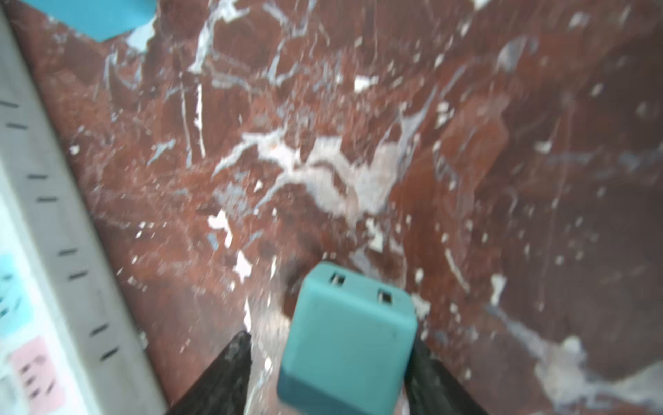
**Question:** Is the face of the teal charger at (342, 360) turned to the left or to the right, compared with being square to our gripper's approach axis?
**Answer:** To the left

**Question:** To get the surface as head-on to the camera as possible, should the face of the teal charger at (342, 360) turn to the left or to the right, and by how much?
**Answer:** Turn it to the right by 7°

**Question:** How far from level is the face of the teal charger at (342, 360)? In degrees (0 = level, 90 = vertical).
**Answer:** 7°

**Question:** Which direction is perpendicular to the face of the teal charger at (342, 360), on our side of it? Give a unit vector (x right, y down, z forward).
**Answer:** (-0.14, -0.03, -0.99)

